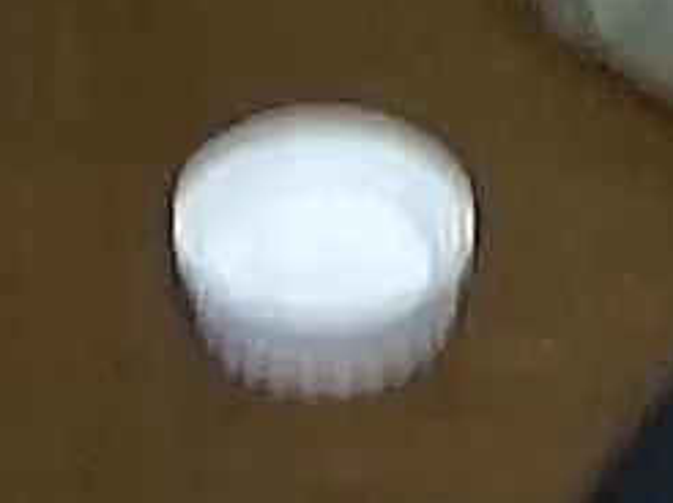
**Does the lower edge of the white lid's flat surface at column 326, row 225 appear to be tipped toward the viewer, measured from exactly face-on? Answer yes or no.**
Yes

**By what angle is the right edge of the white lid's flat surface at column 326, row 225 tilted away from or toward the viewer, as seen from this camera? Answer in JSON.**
{"direction": "none", "degrees": 0}

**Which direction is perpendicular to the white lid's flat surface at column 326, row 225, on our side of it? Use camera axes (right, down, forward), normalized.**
[0.01, -0.68, -0.73]

